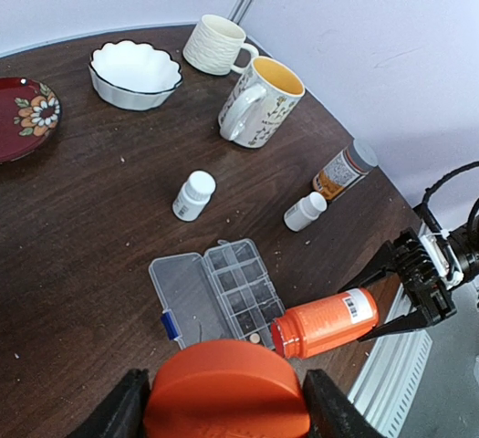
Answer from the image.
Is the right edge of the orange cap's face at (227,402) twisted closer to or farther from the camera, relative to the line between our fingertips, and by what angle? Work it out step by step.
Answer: Normal (right, down, forward): [0.05, 0.10, -0.99]
Line between the fingertips: [1.00, 0.00, 0.04]
Result: 1° farther from the camera
